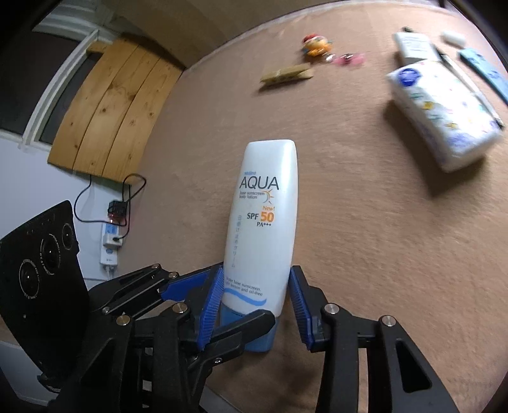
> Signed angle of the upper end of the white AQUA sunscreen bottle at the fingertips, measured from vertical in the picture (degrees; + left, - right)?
-8
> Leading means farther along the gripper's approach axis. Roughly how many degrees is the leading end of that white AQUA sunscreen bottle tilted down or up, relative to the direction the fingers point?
Up by 69°
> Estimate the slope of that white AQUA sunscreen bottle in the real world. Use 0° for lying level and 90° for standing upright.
1°
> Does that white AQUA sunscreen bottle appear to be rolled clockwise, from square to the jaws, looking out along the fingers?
Yes
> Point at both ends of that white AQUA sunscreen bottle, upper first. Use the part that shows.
[273, 137] and [247, 329]
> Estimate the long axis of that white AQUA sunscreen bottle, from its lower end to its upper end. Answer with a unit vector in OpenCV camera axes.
x=0.14, y=-0.98, z=0.17
